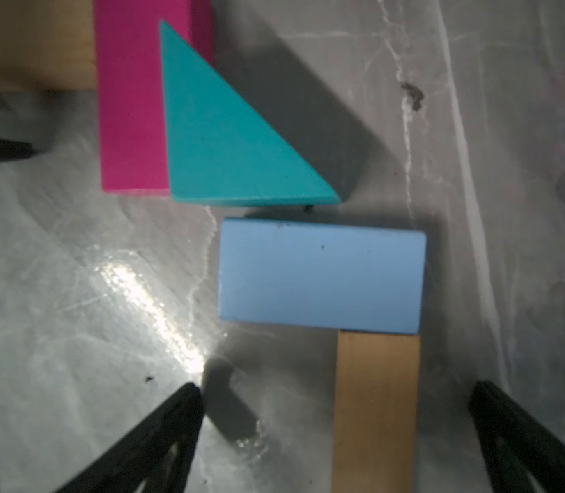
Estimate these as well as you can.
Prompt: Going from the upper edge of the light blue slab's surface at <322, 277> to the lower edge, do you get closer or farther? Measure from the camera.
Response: farther

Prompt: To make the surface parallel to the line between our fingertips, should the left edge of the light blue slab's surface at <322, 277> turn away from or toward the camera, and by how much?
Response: 0°

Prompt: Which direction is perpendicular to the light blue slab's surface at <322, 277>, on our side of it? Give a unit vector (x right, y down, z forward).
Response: (-0.15, 0.07, -0.99)

